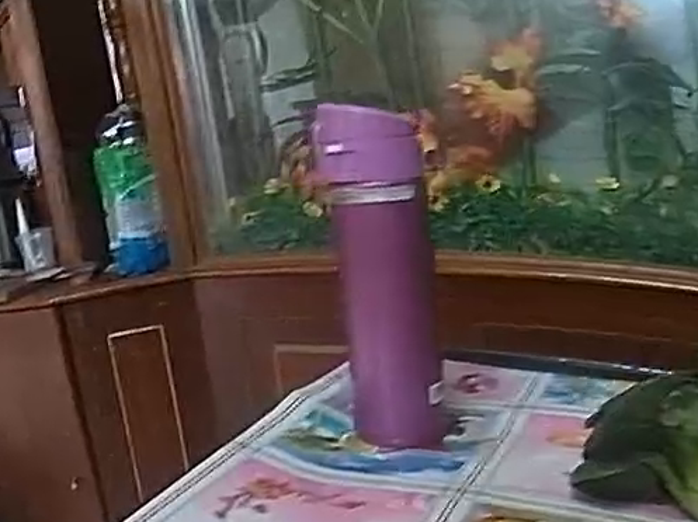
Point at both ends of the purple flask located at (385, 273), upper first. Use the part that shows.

(367, 99) and (396, 448)

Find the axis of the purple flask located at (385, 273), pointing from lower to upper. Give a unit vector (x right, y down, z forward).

(-0.07, -0.98, -0.17)

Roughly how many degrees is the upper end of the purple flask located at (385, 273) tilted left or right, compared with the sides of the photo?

Left by 5°.

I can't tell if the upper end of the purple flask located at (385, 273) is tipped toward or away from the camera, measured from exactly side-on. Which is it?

Toward the camera.

